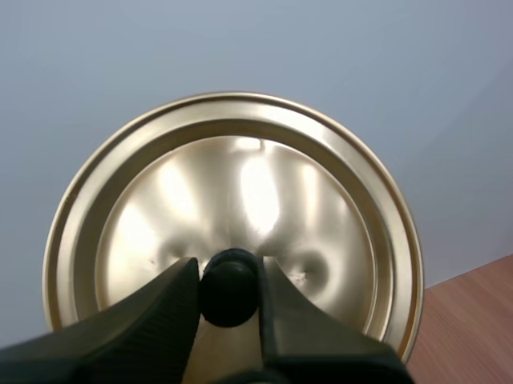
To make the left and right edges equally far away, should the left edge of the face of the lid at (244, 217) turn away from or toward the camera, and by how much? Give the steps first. Normal (right, down, forward): [-0.02, -0.12, -0.99]
Result: turn it toward the camera by 4°
